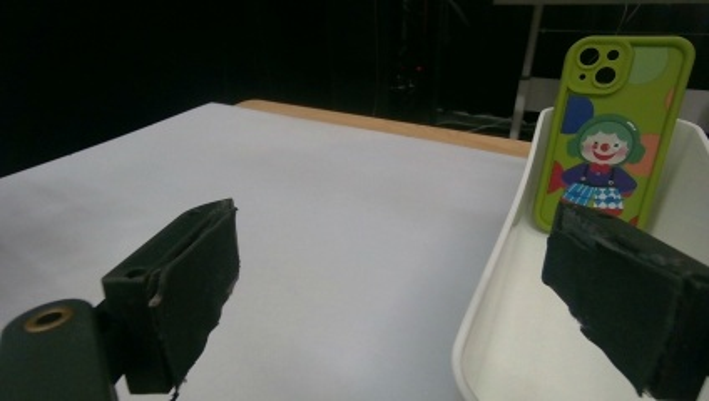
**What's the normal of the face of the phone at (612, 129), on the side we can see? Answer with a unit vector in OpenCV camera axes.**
(-0.44, 0.17, -0.88)

